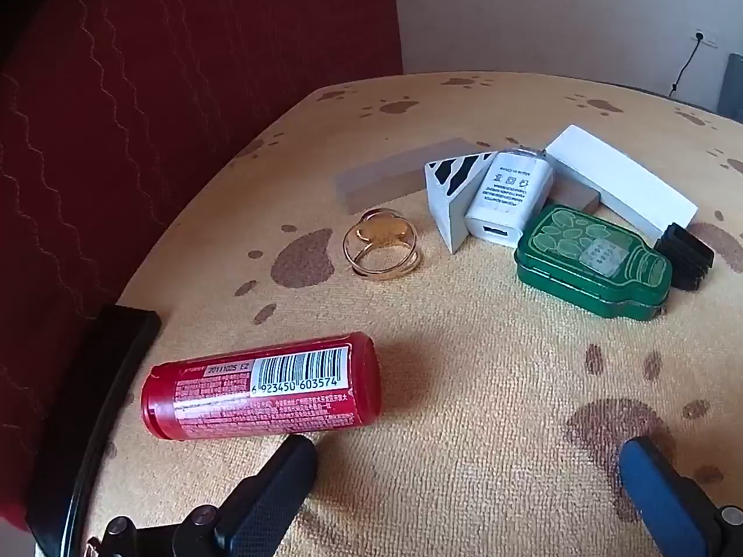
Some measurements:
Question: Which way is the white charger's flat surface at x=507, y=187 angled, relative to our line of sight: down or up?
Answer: Up

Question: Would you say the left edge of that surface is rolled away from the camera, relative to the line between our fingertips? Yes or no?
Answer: Yes

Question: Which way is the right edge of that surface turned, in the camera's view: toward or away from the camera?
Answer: Toward

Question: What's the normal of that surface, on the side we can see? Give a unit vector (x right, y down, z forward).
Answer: (-0.44, -0.39, -0.81)

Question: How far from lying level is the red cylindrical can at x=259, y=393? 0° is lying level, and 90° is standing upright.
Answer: 1 degree

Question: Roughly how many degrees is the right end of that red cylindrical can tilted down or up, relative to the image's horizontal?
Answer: 8 degrees up

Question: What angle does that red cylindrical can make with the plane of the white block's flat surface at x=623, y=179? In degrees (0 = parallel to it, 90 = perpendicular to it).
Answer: 17 degrees

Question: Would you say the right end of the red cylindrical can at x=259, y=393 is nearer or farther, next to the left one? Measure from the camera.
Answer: Nearer

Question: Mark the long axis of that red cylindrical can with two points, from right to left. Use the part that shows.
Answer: x=380, y=374 and x=140, y=409

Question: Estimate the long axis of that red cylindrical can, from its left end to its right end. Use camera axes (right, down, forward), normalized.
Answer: (0.97, -0.17, -0.14)

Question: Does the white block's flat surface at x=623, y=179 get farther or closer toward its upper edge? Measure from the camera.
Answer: Farther

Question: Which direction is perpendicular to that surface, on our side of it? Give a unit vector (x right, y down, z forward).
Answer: (-0.47, -0.28, -0.84)

